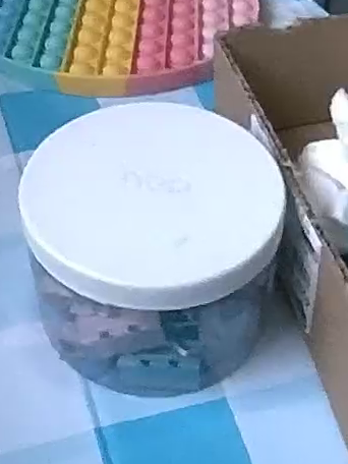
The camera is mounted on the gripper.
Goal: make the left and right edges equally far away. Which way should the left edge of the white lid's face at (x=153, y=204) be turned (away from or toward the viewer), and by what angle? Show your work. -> Normal (right, down, forward): x=0.03, y=-0.66, z=-0.75
Result: 0 deg
